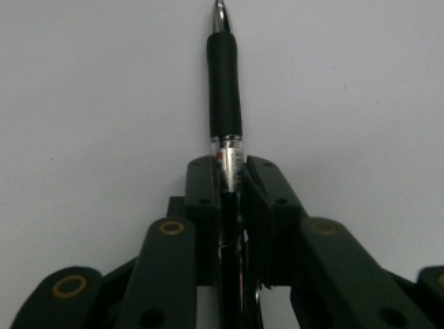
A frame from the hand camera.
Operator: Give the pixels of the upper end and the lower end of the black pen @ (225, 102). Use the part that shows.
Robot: (218, 0) and (231, 192)
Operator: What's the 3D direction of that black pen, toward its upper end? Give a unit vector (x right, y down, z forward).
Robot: (-0.06, -0.98, 0.16)
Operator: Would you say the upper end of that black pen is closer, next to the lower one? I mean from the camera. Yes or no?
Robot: no
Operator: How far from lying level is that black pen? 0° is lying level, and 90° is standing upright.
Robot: 4°
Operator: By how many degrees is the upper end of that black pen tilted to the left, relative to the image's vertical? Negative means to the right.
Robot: 4
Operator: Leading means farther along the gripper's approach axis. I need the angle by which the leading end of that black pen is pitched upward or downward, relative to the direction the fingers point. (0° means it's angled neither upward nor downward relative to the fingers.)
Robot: upward by 63°
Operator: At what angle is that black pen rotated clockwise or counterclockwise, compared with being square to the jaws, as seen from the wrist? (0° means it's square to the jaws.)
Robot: counterclockwise by 3°
